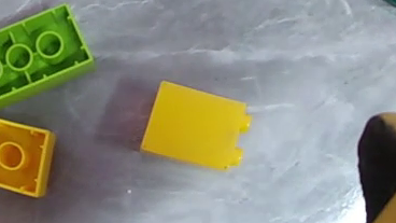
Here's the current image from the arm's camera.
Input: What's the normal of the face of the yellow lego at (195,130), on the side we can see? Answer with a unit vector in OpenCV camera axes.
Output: (0.15, -0.10, -0.98)
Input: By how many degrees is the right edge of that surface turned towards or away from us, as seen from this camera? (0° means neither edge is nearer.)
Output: Away by 8 deg.
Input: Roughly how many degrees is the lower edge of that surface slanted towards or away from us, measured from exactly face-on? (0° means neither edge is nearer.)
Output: Towards by 3 deg.
